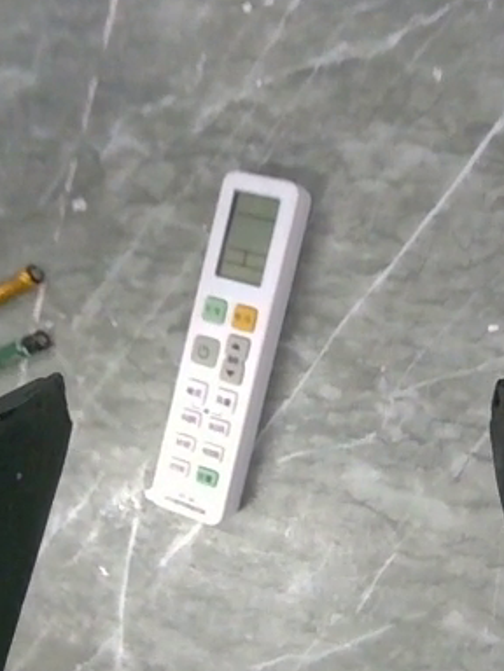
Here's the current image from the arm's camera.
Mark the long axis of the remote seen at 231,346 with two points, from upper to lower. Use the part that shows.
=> 269,176 and 192,521
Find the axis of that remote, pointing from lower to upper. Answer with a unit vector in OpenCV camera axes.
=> x=0.22, y=-0.97, z=-0.09
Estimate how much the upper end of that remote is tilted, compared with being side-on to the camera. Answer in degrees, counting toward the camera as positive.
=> 7
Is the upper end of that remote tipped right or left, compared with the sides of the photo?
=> right
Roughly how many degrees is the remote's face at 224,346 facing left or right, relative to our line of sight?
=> 25 degrees left
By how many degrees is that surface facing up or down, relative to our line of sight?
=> 1 degree down
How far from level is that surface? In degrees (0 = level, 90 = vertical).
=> 2 degrees
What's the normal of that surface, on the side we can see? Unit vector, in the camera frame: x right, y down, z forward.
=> x=-0.38, y=0.01, z=-0.92
